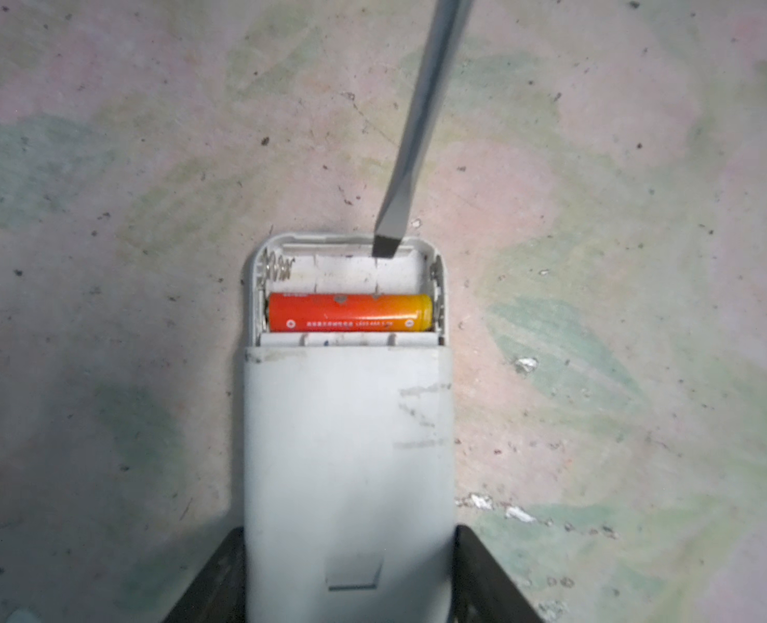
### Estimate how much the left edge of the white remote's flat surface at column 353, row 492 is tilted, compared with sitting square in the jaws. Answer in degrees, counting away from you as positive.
-4

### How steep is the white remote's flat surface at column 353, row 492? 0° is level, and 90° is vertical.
4°

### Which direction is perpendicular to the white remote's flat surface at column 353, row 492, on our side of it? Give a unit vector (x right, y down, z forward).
x=0.19, y=-0.10, z=-0.98

